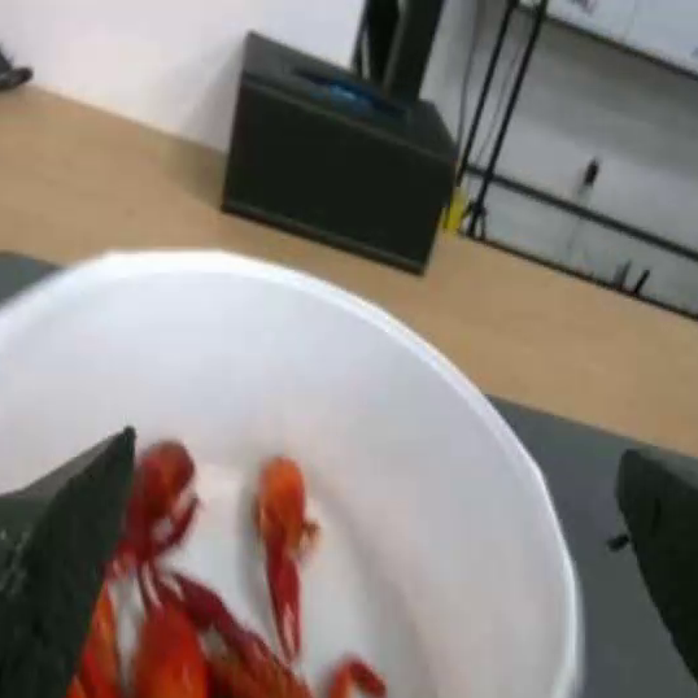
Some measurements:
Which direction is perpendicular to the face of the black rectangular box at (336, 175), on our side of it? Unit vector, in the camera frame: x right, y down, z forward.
(0.10, 0.54, -0.84)
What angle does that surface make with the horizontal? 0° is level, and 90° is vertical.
90°
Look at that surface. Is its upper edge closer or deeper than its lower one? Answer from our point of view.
closer
